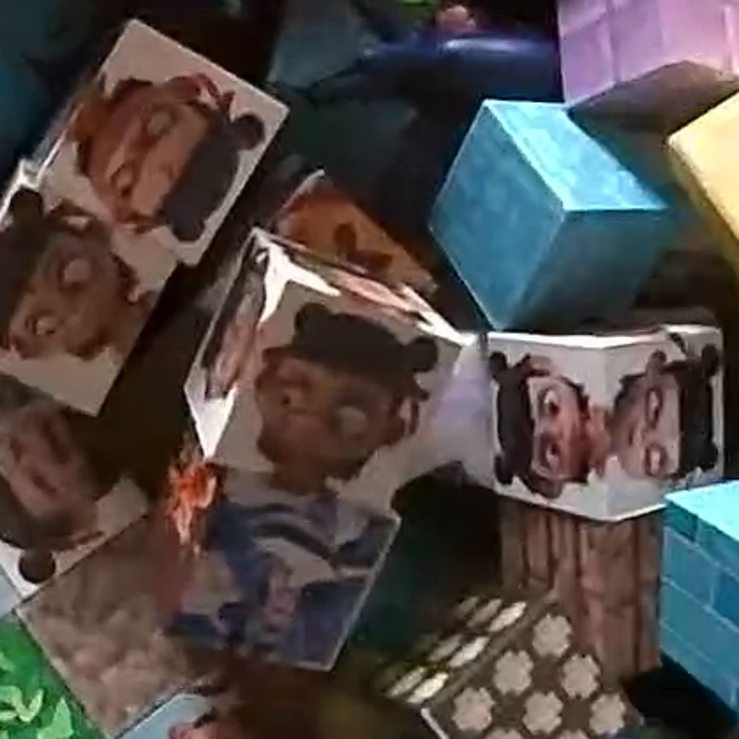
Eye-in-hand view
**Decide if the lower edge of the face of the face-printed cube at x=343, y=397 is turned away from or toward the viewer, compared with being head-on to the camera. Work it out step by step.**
Normal (right, down, forward): [0.27, 0.31, -0.91]
Result: Away from the viewer

